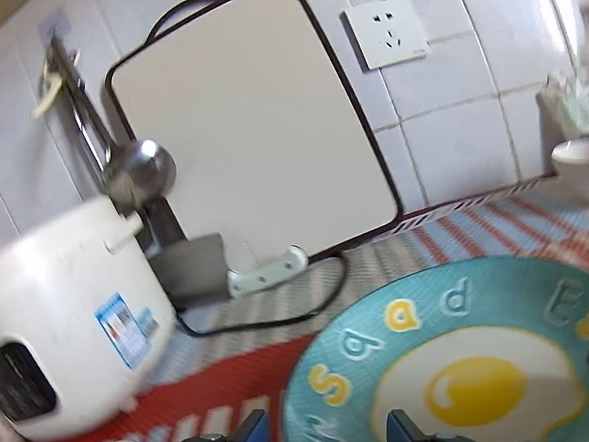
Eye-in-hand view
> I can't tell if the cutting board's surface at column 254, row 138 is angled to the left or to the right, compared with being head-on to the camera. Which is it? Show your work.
Normal (right, down, forward): (-0.08, 0.18, -0.98)
Result: Left.
